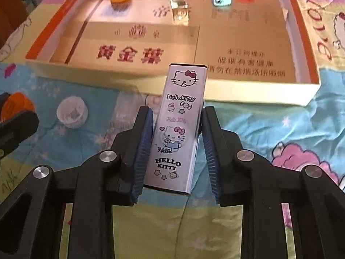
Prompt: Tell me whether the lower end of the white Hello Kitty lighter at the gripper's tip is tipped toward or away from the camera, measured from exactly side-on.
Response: Toward the camera

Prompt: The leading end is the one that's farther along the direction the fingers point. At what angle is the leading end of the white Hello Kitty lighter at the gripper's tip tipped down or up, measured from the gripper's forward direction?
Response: Up by 40°

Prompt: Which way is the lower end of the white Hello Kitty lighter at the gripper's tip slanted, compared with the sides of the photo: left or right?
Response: Left

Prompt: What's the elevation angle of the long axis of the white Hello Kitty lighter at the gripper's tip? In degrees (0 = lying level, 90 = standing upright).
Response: 5°

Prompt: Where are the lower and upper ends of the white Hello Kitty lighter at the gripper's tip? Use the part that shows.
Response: (167, 191) and (188, 63)

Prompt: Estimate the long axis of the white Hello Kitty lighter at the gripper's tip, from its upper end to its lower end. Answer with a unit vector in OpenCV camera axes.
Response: x=-0.16, y=0.95, z=-0.28

